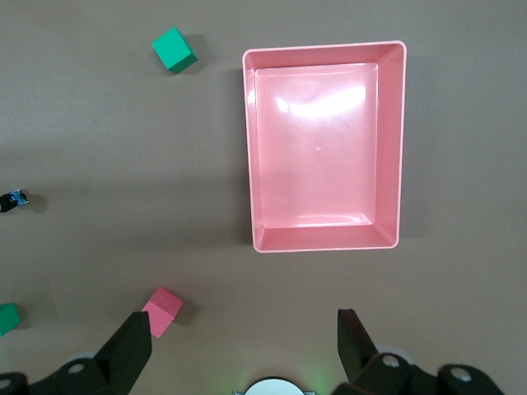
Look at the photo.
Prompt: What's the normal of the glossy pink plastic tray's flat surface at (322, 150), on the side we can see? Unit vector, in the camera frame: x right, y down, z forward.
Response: x=-0.06, y=0.23, z=-0.97

